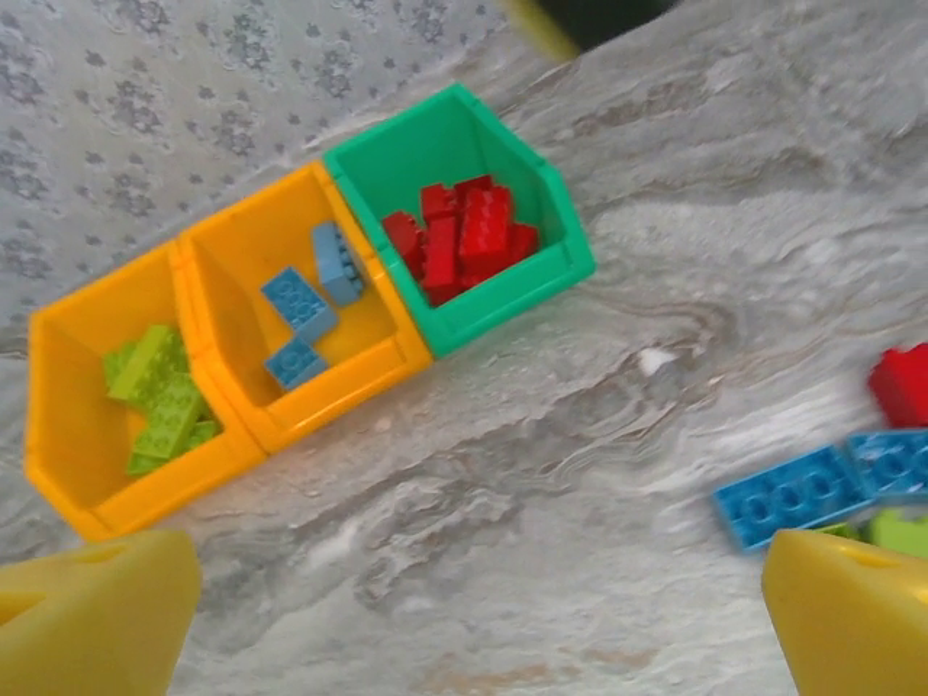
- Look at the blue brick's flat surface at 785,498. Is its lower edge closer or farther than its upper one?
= closer
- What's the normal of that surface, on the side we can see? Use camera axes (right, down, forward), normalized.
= (-0.24, -0.52, -0.82)
